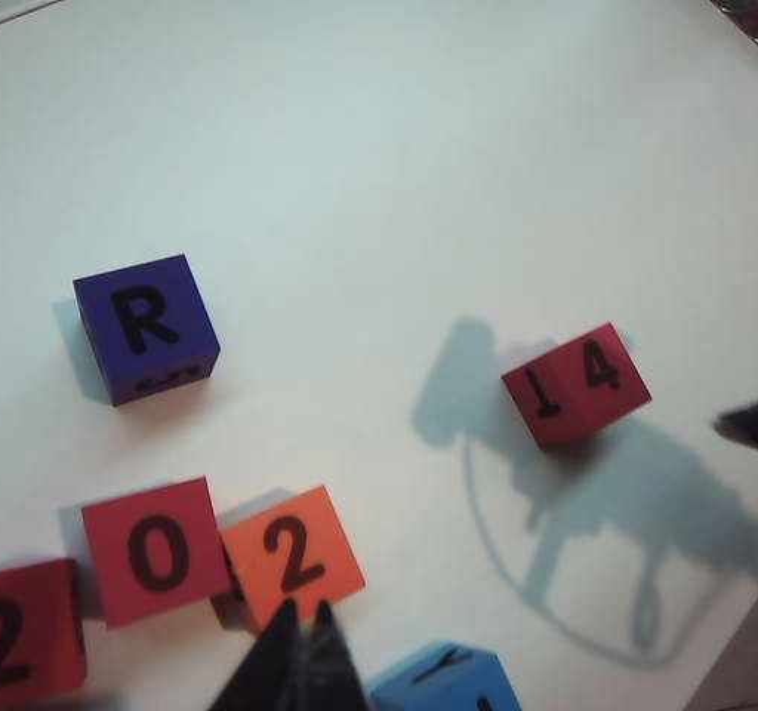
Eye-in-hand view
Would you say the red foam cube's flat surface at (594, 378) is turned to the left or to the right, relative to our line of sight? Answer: right
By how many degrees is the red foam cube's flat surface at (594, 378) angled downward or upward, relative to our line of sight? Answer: up by 18°
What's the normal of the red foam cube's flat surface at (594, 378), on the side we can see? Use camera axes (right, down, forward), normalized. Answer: (0.31, -0.28, -0.91)
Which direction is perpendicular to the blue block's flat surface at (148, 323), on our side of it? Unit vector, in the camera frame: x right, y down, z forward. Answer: (0.33, -0.26, -0.91)
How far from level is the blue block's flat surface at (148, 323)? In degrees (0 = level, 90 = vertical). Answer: 1°
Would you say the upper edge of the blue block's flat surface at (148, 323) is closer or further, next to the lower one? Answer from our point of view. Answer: further
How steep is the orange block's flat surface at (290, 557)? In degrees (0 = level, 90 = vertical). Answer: 0°
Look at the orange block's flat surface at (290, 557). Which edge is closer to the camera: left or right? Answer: left
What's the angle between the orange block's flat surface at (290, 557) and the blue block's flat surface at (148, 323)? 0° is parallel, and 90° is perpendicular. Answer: 1°
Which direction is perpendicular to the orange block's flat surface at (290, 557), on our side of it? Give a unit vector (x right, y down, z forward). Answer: (0.32, -0.27, -0.91)
